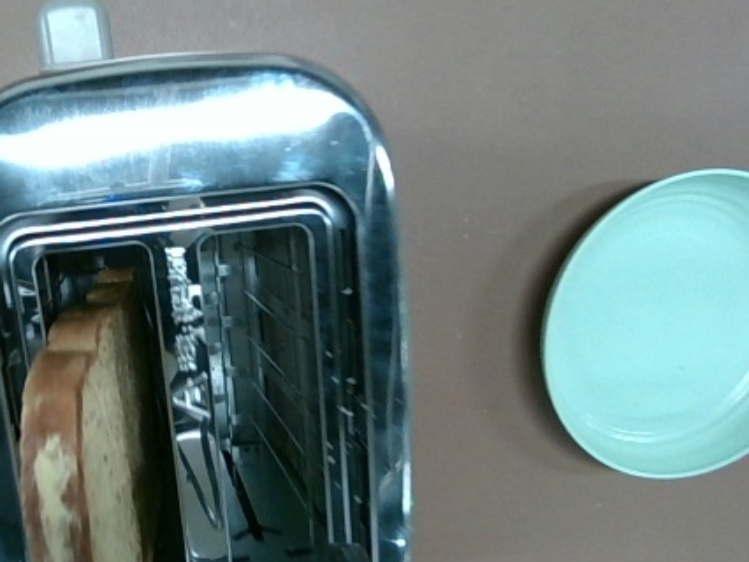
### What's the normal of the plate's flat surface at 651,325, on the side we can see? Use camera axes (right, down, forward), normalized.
[0.36, 0.16, -0.92]

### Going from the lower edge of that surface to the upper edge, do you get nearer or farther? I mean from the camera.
Nearer.

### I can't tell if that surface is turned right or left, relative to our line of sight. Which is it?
Right.

